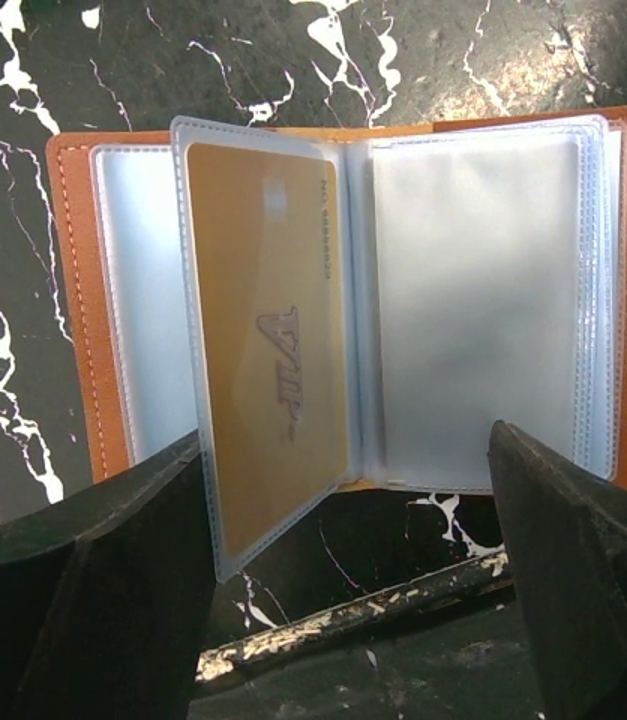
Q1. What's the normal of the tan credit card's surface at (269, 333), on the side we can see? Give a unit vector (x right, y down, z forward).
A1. [0.84, 0.09, -0.54]

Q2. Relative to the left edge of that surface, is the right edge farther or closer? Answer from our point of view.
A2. Farther

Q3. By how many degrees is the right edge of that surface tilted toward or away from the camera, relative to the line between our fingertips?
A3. Away by 62 deg

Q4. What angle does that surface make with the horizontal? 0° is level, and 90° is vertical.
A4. 73 deg

